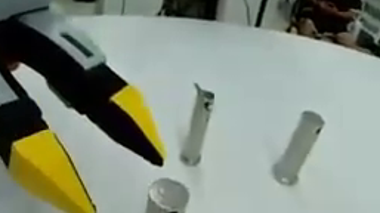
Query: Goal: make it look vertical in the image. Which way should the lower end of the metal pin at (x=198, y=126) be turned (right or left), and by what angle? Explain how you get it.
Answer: Ends: lower (x=188, y=165); upper (x=207, y=88)
Result: turn it right by 14°
